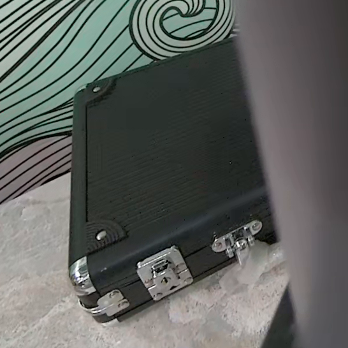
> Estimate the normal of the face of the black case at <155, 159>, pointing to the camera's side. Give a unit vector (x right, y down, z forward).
x=-0.29, y=-0.63, z=-0.72
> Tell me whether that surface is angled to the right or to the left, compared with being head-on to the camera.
Left
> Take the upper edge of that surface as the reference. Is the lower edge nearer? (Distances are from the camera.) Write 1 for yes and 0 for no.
1
